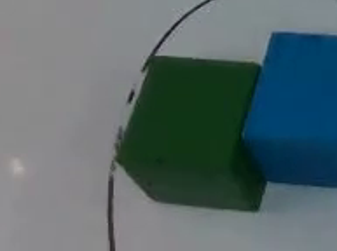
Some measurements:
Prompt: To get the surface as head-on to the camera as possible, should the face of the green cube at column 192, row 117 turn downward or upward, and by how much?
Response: Turn it 26° down

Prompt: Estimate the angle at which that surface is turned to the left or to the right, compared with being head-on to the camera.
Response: 21° left

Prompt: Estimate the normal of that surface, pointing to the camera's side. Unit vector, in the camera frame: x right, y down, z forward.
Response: x=-0.33, y=-0.42, z=-0.85

